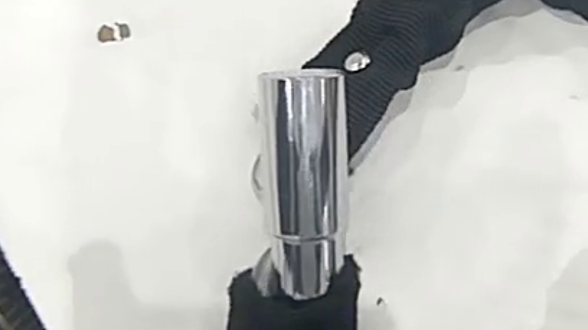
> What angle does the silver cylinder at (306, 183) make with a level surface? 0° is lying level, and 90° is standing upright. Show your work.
Ends: upper (310, 70); lower (303, 297)
Axis, lower to upper (right, down, forward): x=0.03, y=-0.99, z=-0.13
Up: x=-0.11, y=-0.28, z=-0.95
Result: 23°
